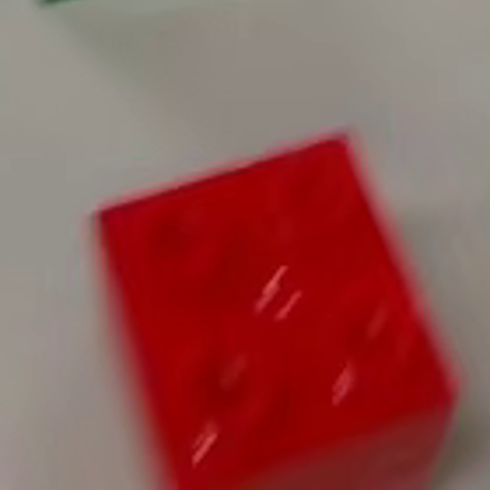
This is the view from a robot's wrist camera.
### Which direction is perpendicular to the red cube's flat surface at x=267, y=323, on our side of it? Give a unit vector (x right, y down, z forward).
x=0.00, y=-0.39, z=-0.92

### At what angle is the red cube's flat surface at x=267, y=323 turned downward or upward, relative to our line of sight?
20 deg up

